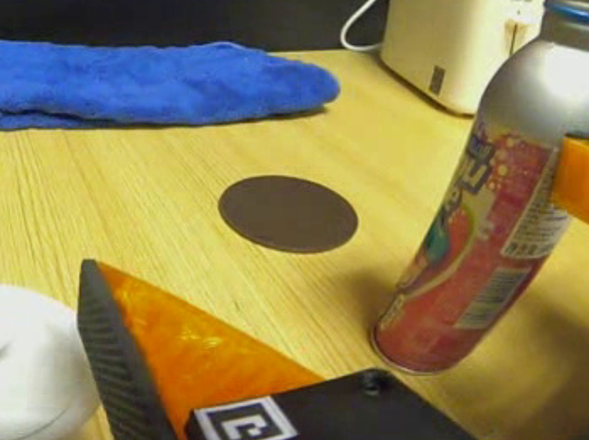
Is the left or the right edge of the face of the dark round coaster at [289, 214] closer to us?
Left.
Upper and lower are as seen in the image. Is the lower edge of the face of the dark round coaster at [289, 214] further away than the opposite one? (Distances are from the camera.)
No.
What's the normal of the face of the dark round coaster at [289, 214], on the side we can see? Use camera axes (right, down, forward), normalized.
(0.23, -0.80, -0.56)
